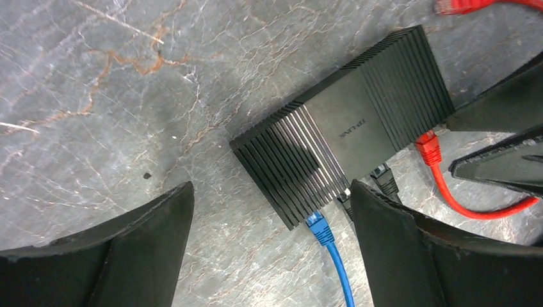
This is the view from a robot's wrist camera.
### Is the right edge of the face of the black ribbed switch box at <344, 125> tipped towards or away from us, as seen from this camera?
Away.

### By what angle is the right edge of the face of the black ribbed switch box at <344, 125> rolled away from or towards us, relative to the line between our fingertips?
12 deg away.

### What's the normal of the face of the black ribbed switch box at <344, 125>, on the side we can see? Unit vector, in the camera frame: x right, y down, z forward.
x=0.20, y=0.21, z=-0.96

